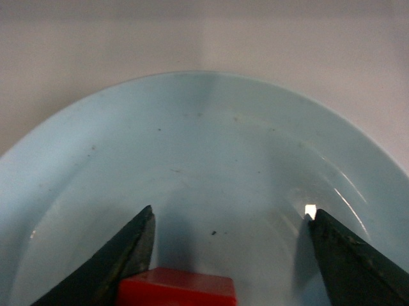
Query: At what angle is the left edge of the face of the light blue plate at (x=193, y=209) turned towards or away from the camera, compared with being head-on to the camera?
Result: 8 deg away
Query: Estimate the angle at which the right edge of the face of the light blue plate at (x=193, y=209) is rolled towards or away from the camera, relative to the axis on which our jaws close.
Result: 4 deg towards
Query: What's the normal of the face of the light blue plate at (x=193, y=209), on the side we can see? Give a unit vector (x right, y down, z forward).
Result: [-0.09, -0.30, -0.95]
